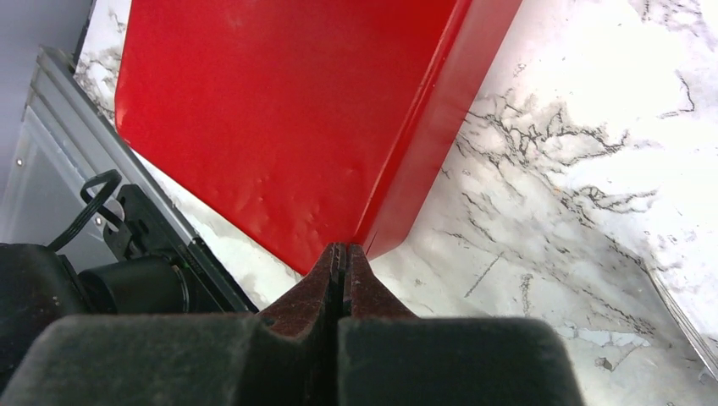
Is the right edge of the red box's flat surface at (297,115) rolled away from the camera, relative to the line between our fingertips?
Nope.
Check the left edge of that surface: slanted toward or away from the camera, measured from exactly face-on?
Away.
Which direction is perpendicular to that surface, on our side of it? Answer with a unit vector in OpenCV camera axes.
x=-0.46, y=0.14, z=-0.88
